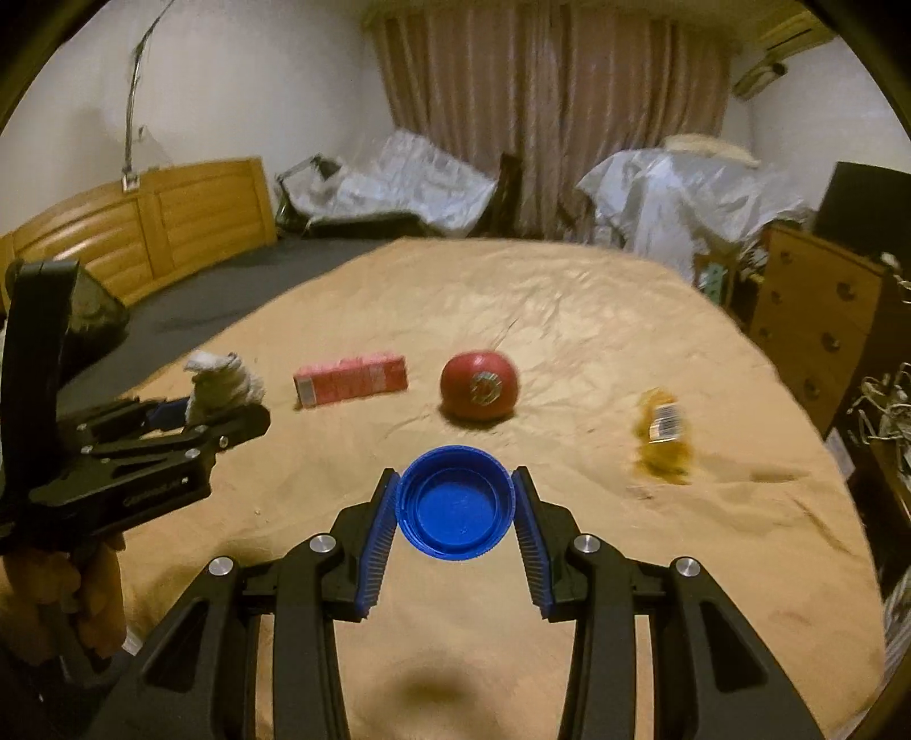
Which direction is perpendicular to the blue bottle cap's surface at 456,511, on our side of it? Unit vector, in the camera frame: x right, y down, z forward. (-0.05, -0.54, -0.84)
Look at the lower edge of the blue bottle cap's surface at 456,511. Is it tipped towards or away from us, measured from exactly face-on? Towards us.
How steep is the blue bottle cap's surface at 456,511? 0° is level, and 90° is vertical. 27 degrees.
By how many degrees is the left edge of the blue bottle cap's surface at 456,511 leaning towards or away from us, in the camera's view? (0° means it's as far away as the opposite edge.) Away from us by 3 degrees.
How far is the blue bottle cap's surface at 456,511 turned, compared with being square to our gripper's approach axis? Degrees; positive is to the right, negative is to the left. -5
